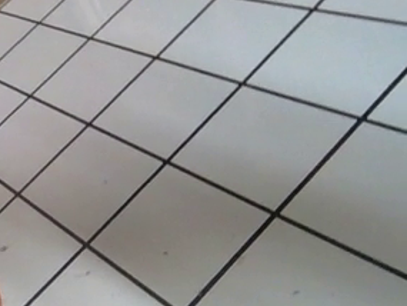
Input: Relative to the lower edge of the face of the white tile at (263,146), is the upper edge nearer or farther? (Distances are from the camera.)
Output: farther
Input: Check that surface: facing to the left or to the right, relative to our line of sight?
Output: left
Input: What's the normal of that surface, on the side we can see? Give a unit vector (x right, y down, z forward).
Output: x=-0.23, y=-0.63, z=-0.74
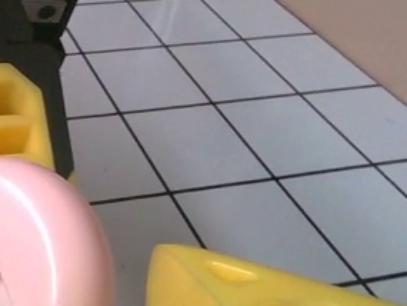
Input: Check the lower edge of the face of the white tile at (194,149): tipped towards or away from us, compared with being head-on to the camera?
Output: towards
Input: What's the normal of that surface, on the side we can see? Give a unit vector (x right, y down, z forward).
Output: x=0.30, y=-0.71, z=-0.64
